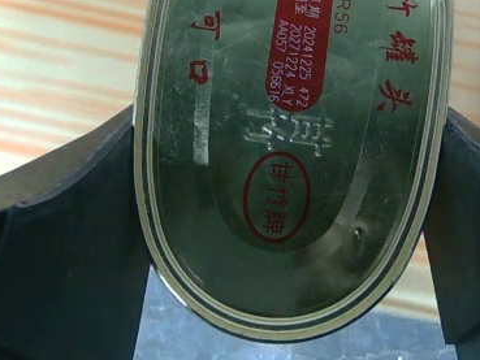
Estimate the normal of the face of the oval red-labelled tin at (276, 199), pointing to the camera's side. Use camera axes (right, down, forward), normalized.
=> [-0.07, 0.07, -1.00]
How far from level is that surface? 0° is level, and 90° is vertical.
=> 4 degrees
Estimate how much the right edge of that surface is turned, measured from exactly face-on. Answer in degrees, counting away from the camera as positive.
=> 0
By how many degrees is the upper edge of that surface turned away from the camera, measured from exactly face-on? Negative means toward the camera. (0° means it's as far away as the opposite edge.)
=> -6
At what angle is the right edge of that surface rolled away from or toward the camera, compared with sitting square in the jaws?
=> 2 degrees away
